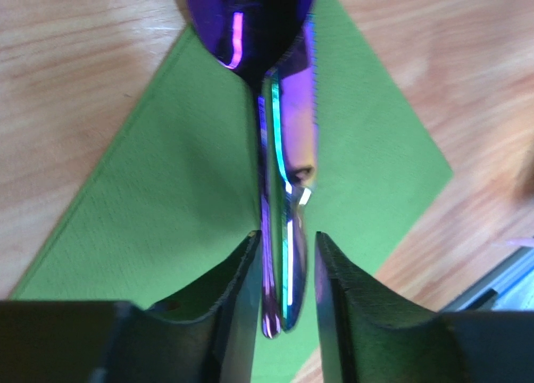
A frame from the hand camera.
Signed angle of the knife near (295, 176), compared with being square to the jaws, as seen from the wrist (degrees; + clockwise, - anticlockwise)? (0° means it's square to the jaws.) 0
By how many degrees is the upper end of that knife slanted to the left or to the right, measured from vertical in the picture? 1° right
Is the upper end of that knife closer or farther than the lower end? Closer
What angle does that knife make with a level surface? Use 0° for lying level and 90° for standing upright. 2°
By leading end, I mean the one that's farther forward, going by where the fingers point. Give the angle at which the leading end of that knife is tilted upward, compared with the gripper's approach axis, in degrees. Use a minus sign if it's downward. 72
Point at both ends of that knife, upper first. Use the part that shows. (299, 15) and (292, 331)
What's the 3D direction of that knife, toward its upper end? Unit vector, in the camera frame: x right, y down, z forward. x=-0.03, y=-0.85, z=-0.53
